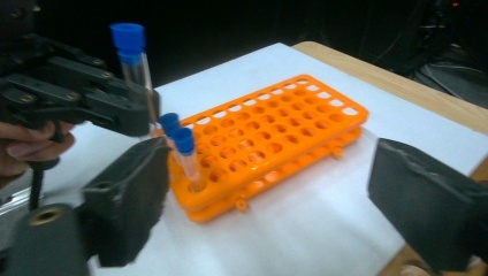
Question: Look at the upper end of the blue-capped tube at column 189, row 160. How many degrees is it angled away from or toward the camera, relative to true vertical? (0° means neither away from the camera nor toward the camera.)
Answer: 5° toward

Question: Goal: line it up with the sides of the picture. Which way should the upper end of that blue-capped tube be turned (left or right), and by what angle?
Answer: turn it 16° right

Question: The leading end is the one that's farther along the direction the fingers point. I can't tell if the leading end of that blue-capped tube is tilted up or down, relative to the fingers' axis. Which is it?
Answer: down

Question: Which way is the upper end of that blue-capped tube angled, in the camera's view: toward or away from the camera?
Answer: toward

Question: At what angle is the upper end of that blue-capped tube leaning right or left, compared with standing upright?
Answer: 2° right

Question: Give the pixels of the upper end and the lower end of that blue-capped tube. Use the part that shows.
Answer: column 180, row 128 and column 198, row 191

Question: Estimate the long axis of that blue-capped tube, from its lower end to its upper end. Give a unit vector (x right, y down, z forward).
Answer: [-0.02, -0.68, -0.73]

